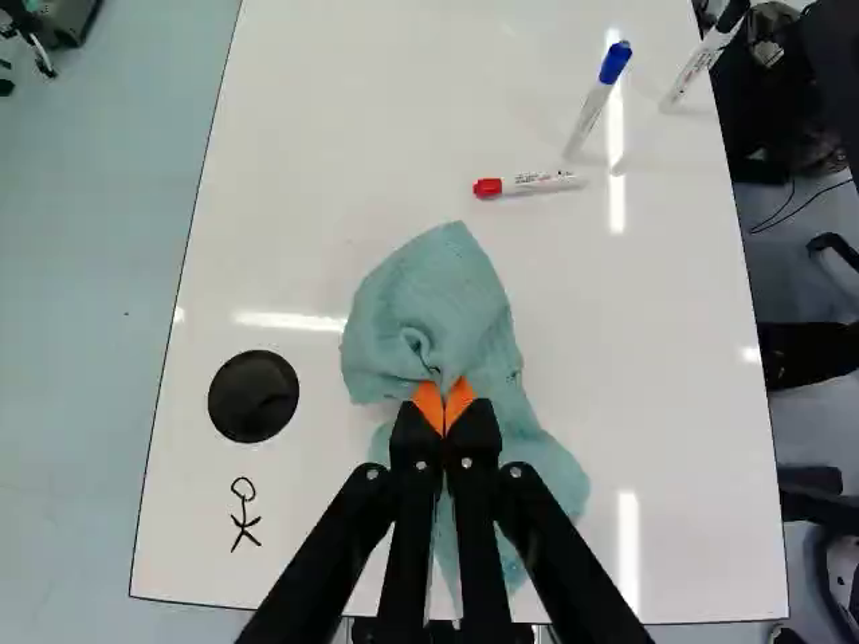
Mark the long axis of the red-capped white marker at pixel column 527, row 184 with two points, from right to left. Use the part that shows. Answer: column 586, row 177 and column 473, row 190
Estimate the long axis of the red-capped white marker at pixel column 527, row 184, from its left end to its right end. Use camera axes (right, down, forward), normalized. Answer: (0.99, -0.12, -0.03)
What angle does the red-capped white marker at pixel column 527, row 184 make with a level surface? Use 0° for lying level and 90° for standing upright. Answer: 0 degrees
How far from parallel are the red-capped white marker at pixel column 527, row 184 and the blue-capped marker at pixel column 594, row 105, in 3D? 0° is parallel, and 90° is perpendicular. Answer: 89 degrees
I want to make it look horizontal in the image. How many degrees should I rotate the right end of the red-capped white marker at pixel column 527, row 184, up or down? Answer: turn it down by 7 degrees
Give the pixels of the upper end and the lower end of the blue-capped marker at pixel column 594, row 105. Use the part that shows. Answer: column 625, row 40 and column 567, row 159
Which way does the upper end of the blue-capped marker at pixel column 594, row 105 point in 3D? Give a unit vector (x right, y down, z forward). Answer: (-0.07, -0.23, -0.97)
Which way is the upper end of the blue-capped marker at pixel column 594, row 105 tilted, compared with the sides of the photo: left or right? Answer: right
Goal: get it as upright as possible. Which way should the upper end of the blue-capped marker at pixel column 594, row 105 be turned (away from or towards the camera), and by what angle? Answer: 0 degrees
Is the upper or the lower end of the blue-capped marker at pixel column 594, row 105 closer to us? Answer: upper
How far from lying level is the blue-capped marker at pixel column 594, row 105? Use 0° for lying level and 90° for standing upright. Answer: 89 degrees
